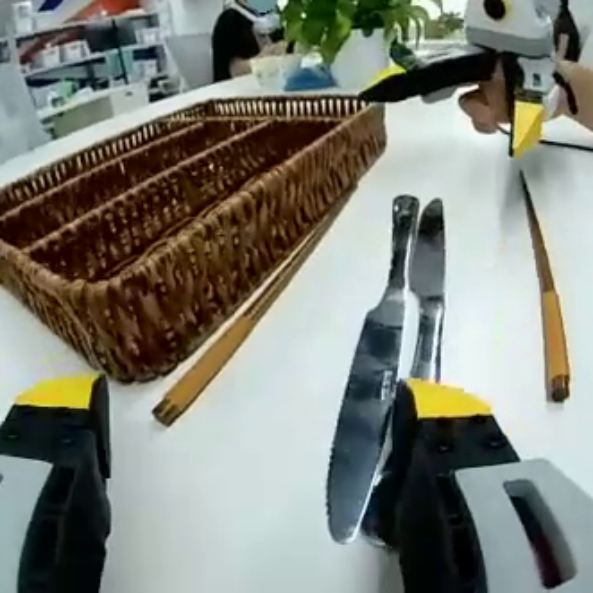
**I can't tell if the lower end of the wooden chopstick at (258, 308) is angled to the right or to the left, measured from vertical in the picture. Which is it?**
left

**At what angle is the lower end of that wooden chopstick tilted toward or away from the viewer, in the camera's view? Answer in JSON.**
{"direction": "toward", "degrees": 46}

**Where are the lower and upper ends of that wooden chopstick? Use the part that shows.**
(159, 421) and (351, 188)

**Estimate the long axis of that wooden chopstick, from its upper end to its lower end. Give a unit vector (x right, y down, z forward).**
x=-0.42, y=0.60, z=-0.68

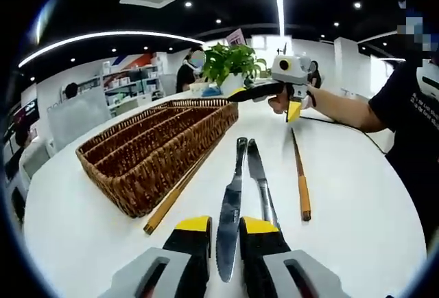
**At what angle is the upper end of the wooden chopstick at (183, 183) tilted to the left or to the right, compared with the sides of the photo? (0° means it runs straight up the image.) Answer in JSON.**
{"direction": "right", "degrees": 38}

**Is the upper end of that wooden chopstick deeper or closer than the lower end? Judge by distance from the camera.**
deeper

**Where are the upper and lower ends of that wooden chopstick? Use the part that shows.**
(222, 134) and (145, 232)

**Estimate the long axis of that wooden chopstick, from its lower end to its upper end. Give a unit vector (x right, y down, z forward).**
x=0.35, y=-0.48, z=0.81

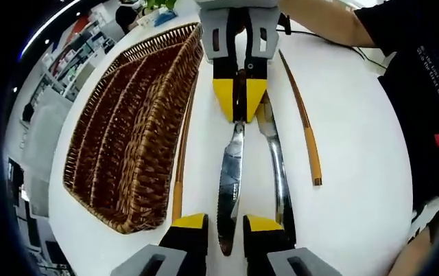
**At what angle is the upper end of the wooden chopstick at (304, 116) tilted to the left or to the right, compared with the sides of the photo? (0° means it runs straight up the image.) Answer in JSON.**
{"direction": "left", "degrees": 16}

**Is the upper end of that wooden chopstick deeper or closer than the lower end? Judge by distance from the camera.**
deeper

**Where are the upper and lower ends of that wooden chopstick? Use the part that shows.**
(278, 50) and (317, 186)

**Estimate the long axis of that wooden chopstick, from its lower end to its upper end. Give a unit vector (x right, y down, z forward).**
x=0.05, y=-0.89, z=0.44

